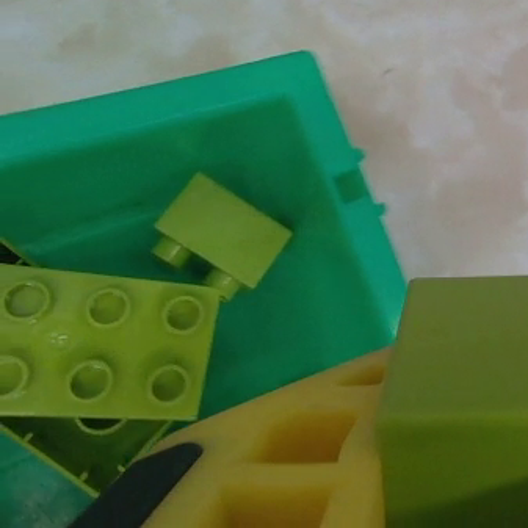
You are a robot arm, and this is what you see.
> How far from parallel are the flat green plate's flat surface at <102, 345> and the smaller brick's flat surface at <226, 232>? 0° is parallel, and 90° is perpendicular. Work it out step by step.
Normal (right, down, forward): [0.17, -0.13, -0.98]
Other normal: [0.12, -0.03, -0.99]
Result: 6 degrees
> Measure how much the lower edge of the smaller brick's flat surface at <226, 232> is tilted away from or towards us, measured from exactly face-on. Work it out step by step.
Normal (right, down, forward): [0.12, -0.03, -0.99]
Result: towards us by 4 degrees
